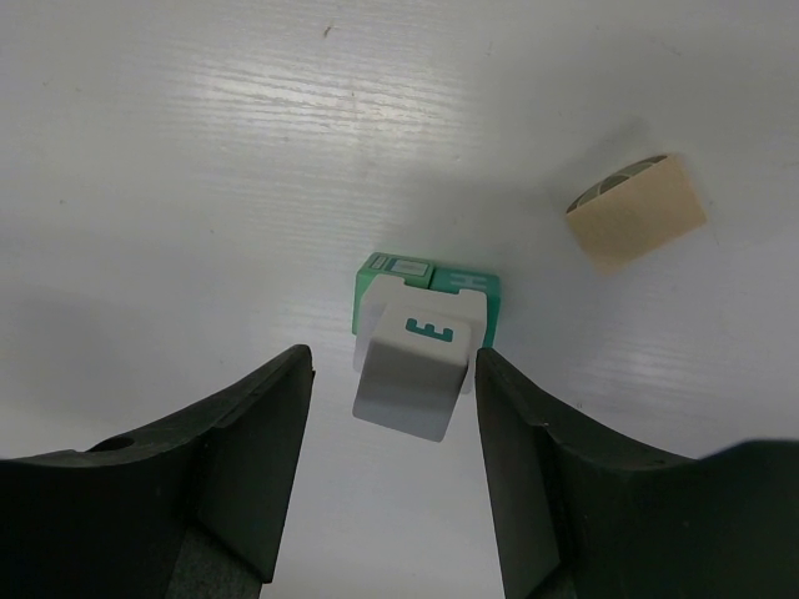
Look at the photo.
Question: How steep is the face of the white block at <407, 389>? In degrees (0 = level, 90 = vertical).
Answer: 16 deg

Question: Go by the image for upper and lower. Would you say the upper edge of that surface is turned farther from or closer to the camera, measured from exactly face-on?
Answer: closer

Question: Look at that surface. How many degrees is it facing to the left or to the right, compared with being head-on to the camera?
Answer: 8 deg left

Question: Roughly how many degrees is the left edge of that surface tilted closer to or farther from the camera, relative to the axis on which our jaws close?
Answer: 7 deg farther

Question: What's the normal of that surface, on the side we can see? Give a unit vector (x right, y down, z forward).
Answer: (-0.16, 0.08, -0.98)

